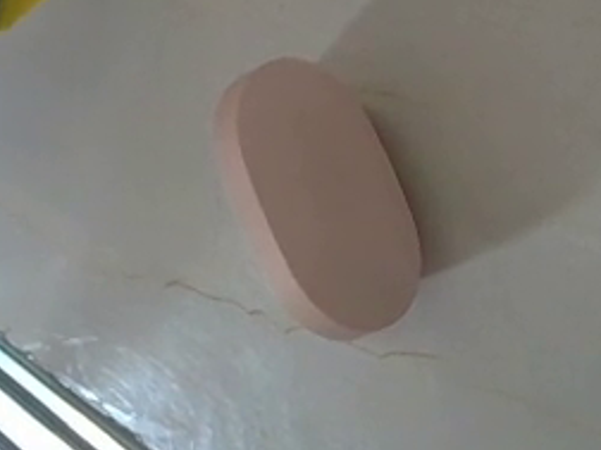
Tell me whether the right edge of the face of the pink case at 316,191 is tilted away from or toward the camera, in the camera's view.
Away from the camera.
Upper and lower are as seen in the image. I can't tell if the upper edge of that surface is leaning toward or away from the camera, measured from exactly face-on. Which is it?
Away from the camera.
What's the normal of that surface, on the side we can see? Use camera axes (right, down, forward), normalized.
(0.57, -0.34, -0.75)
